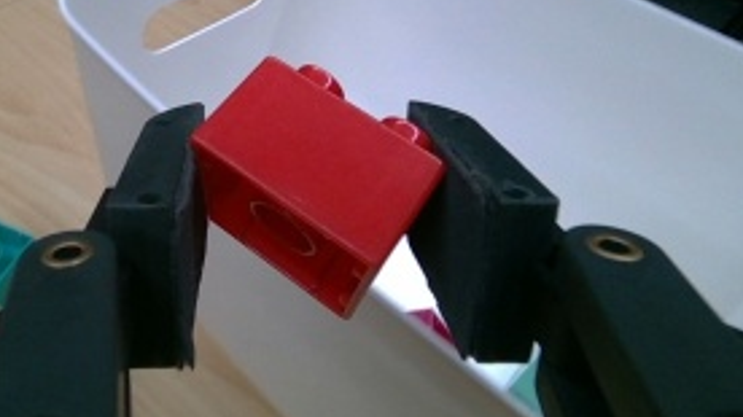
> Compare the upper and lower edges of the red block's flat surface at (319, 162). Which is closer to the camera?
lower
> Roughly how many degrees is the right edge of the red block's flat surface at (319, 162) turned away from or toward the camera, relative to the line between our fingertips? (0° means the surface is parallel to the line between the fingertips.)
0°
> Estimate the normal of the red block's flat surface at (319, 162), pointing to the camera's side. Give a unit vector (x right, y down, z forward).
(0.18, -0.35, -0.92)
